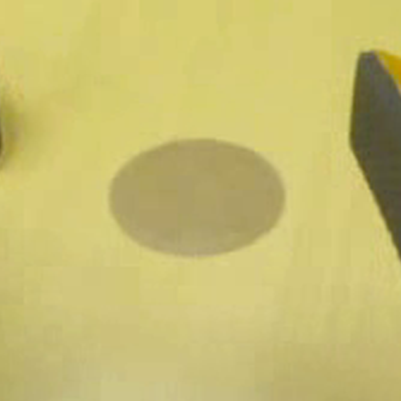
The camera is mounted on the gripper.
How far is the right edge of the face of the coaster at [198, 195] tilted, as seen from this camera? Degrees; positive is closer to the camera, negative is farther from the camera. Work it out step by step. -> Normal (right, down, forward): x=-0.01, y=-0.53, z=-0.85
Result: 1
